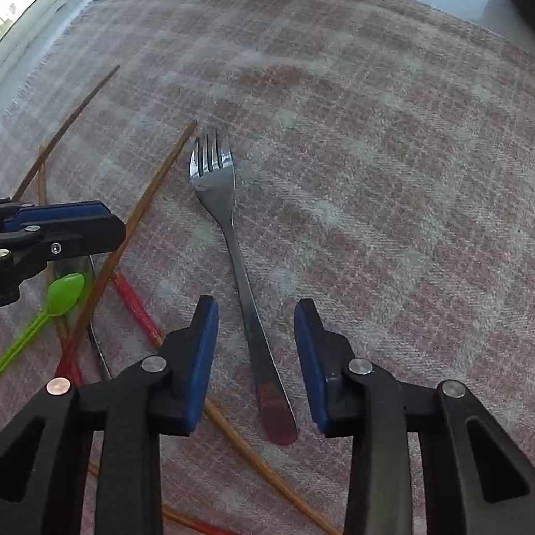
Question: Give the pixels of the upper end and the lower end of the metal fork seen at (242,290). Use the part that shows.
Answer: (203,132) and (286,445)

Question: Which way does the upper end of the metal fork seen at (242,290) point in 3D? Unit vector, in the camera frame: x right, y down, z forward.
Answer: x=-0.27, y=-0.95, z=0.13

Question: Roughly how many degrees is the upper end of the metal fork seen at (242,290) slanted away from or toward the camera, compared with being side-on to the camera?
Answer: 6° away from the camera

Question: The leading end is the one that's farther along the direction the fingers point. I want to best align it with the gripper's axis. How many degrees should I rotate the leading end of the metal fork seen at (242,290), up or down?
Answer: turn it 58° down

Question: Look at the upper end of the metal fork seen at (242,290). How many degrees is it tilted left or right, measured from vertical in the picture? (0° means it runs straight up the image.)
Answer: 15° left

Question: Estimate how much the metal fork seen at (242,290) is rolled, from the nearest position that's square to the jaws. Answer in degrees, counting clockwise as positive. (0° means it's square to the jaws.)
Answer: -18

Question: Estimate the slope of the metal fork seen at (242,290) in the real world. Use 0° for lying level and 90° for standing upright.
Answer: 3°

